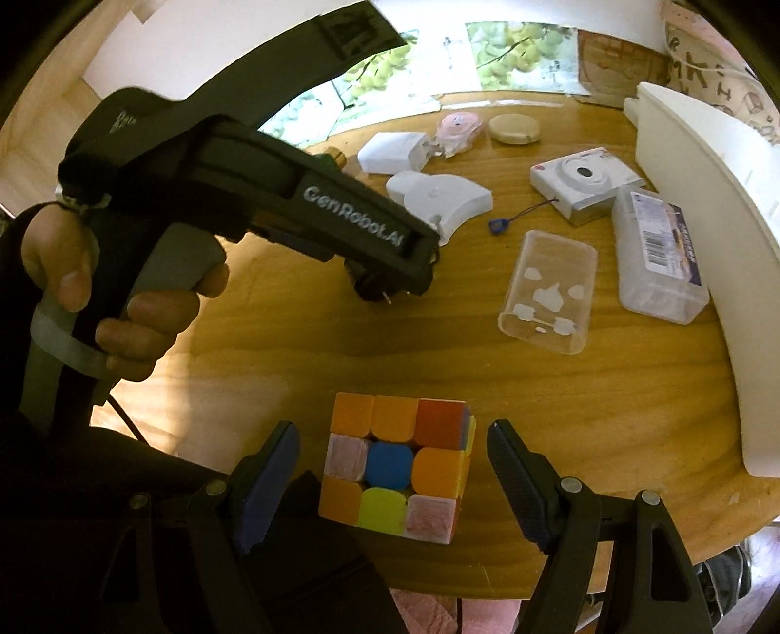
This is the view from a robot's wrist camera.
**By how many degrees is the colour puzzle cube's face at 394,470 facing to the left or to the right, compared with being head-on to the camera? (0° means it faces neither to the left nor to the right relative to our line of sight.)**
Left by 20°

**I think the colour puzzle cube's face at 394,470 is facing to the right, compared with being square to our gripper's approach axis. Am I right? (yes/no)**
No

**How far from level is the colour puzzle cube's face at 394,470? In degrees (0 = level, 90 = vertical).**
4°

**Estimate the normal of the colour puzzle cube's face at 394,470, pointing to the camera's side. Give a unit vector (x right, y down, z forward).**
[-0.36, -0.41, -0.84]

